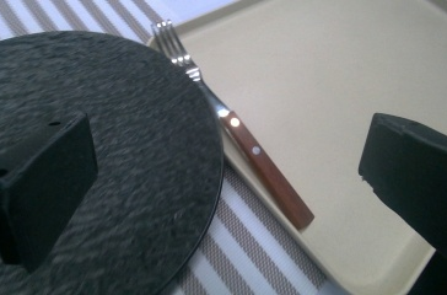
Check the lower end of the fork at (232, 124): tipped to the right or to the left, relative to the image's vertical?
To the right.
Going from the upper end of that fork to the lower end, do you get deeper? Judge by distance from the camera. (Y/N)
N
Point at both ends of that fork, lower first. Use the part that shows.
(307, 224) and (155, 22)
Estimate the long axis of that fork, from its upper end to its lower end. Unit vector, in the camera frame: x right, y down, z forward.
[0.54, 0.77, -0.34]
